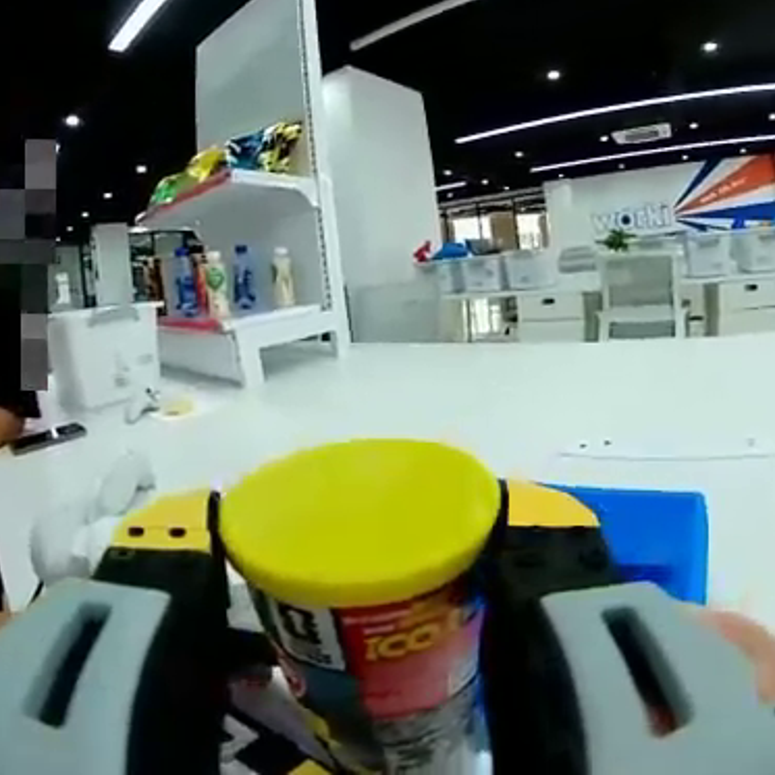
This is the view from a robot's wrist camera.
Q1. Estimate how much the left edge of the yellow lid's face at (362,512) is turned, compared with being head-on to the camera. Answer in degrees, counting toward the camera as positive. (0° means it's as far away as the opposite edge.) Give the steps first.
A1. Normal (right, down, forward): [-0.05, -0.92, -0.38]
Result: -6

